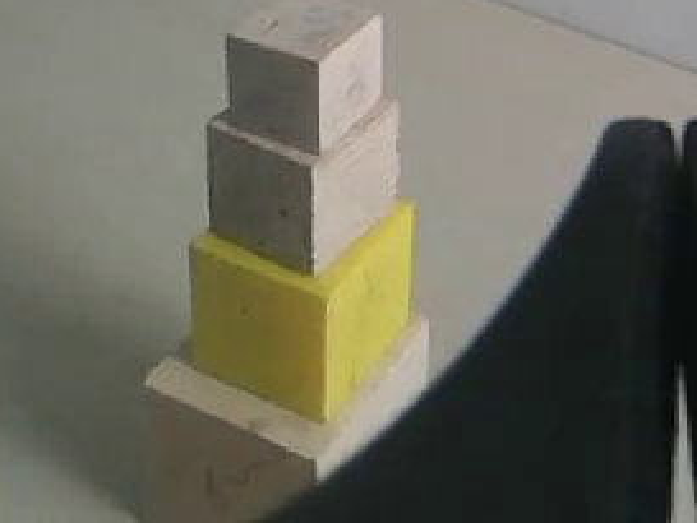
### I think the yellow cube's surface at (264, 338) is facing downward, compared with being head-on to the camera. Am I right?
yes

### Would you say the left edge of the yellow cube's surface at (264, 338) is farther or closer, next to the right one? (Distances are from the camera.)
farther

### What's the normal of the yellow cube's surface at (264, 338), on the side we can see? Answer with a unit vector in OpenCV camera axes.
(-0.53, 0.55, -0.64)

